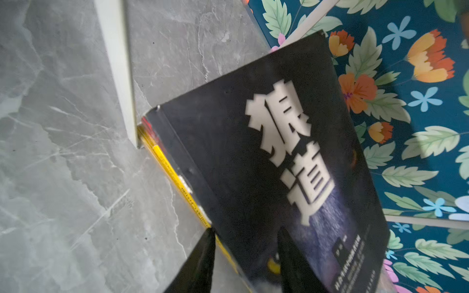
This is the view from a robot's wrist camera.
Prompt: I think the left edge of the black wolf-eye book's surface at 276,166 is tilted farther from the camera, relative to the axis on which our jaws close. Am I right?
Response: Nope.

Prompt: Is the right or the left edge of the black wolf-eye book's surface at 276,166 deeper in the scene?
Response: The right edge.

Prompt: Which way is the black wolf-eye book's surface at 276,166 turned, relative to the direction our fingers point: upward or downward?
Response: Upward.

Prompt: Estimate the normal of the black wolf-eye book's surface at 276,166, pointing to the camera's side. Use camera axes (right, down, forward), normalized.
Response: [0.46, -0.08, -0.88]

